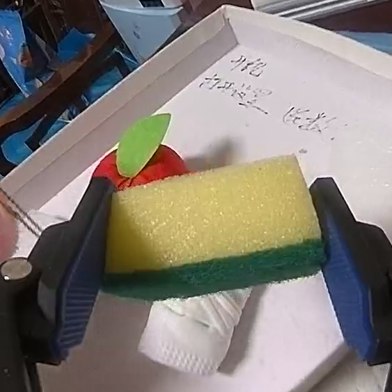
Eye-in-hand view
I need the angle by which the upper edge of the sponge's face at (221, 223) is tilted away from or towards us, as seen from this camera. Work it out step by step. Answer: Normal (right, down, forward): (-0.19, -0.61, -0.77)
Result: 34° away from us
